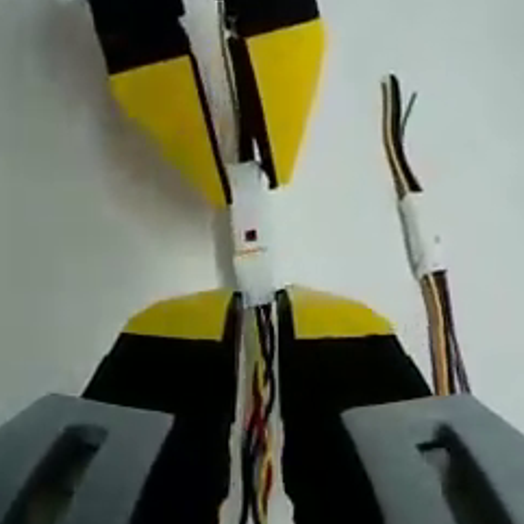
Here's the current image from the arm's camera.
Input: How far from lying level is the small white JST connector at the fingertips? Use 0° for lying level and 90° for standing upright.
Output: 26°.
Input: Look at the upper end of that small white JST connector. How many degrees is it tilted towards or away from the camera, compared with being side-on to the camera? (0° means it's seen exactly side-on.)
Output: Towards by 5°.
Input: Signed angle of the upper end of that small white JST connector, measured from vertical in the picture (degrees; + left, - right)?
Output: 4
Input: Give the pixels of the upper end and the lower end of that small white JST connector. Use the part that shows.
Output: column 245, row 163 and column 255, row 306
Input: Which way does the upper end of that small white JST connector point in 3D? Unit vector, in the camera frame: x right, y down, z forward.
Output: (-0.07, -0.99, -0.14)
